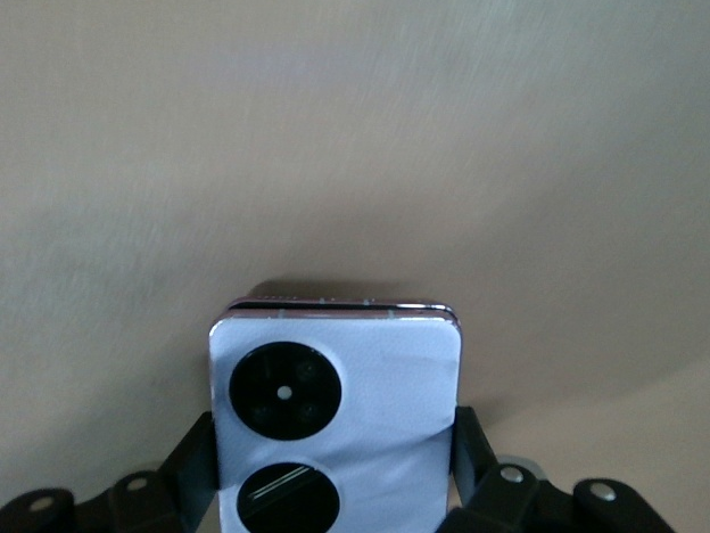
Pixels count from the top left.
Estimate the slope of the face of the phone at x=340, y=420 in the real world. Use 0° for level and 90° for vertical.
3 degrees
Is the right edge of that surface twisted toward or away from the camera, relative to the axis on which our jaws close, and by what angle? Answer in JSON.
{"direction": "away", "degrees": 4}
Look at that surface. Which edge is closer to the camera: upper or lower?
upper
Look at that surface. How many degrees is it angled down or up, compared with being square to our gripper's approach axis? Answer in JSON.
{"direction": "down", "degrees": 4}
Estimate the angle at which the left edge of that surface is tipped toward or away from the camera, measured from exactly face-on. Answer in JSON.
{"direction": "toward", "degrees": 2}
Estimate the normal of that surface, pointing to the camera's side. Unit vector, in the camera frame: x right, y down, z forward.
x=0.05, y=0.20, z=-0.98
